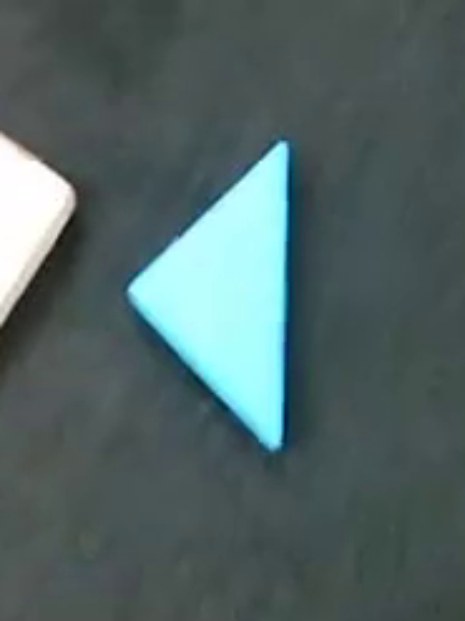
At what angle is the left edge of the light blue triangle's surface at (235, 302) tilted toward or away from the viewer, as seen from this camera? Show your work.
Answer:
Normal (right, down, forward): [0.09, -0.15, -0.98]
Result: Toward by 5 degrees
